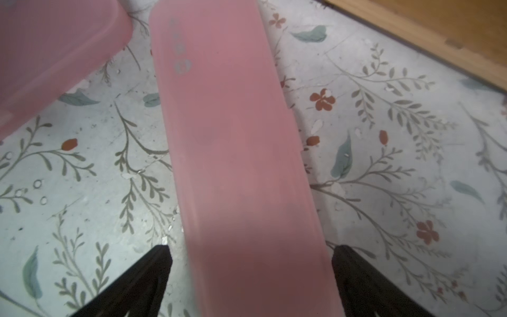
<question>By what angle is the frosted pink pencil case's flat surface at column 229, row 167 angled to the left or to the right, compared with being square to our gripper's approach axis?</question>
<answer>right by 1°</answer>
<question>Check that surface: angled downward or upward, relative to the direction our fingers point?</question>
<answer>up</answer>
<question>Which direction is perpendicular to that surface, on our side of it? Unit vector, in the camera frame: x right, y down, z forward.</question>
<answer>(0.02, -0.17, -0.99)</answer>
